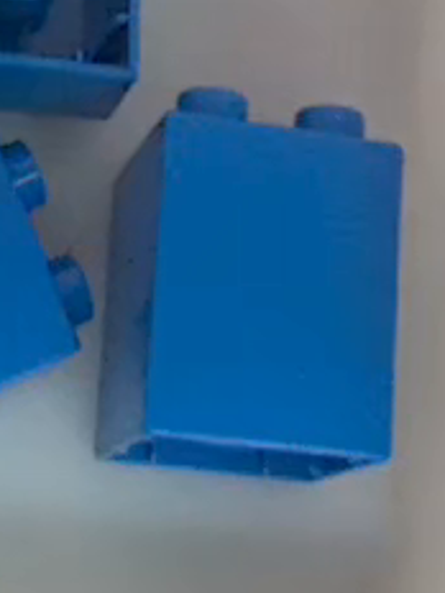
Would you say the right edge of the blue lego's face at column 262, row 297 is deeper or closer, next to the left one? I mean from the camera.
Deeper
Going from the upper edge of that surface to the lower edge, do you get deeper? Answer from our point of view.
No
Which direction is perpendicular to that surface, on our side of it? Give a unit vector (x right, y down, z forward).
[0.25, -0.19, -0.95]
